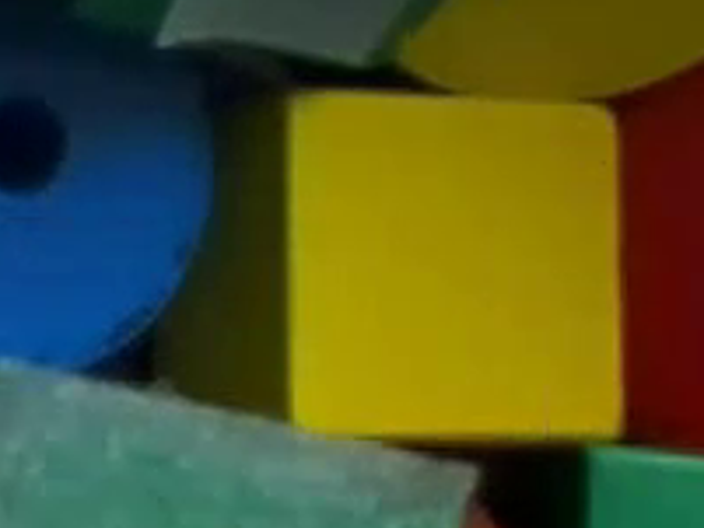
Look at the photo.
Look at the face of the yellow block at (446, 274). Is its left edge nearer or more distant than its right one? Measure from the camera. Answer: nearer
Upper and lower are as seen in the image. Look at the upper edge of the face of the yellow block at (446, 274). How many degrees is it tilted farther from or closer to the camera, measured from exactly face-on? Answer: farther from the camera by 6°
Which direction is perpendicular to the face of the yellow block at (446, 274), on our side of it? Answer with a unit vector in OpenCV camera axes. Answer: x=0.56, y=-0.08, z=-0.82
